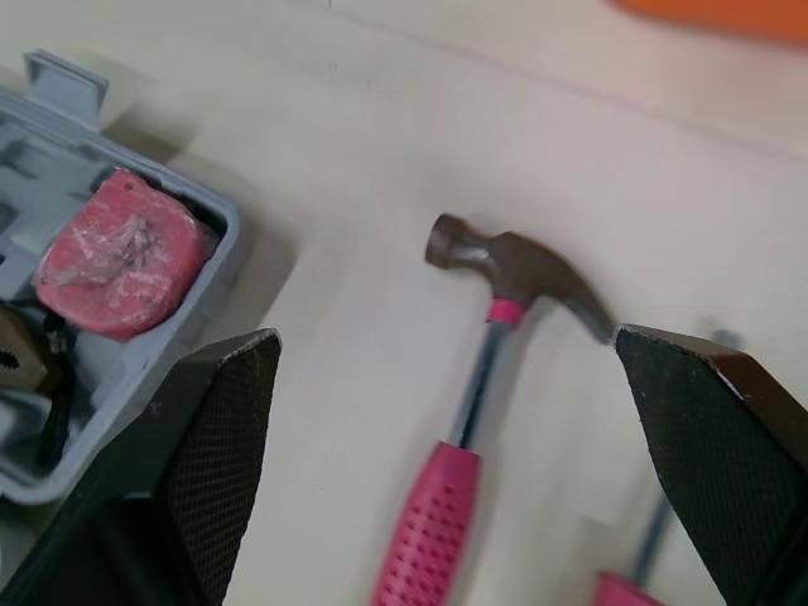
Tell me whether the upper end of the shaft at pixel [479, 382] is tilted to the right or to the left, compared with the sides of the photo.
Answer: right
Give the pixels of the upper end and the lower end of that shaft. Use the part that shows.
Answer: [501, 320] and [457, 446]
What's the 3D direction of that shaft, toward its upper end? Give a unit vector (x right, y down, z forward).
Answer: (0.35, -0.93, 0.14)
